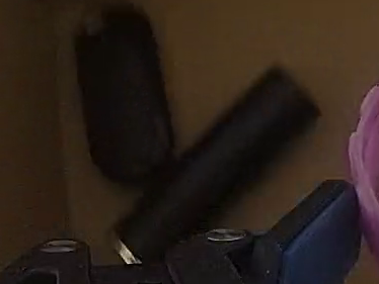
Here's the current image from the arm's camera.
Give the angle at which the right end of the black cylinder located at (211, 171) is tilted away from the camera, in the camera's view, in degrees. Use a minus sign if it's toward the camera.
-1
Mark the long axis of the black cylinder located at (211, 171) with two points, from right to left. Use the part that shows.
(301, 87) and (123, 256)
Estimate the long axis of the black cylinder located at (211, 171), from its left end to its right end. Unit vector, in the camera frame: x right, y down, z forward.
(0.74, -0.67, -0.01)
